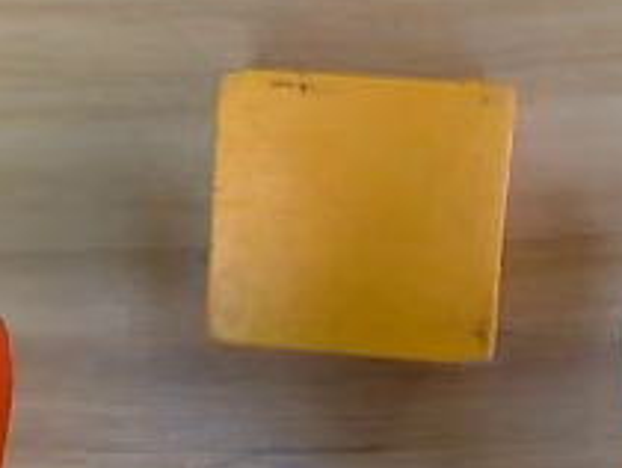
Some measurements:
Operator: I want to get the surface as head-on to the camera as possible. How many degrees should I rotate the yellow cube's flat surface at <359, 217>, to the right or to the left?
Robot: 0°.
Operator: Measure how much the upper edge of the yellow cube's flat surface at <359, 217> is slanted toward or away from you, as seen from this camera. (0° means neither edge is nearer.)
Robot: Toward by 7°.
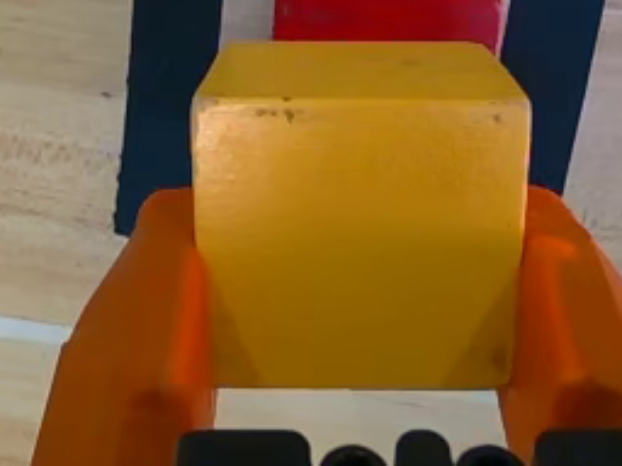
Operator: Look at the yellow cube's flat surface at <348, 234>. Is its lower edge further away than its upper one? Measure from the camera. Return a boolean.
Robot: True
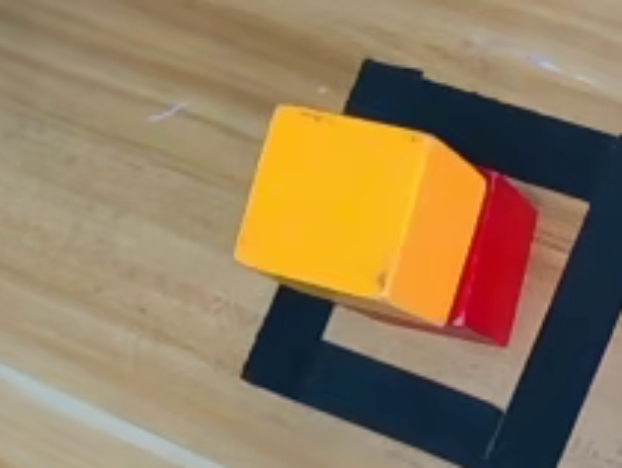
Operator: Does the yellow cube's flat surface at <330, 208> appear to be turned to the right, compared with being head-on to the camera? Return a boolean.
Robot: False
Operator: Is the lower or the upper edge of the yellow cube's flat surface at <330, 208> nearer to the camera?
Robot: Lower.
